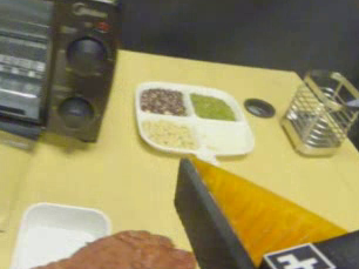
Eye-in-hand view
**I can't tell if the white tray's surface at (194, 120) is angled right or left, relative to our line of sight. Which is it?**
right

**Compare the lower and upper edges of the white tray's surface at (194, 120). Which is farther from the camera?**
upper

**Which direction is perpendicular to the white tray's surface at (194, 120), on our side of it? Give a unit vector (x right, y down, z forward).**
[0.26, -0.72, -0.64]

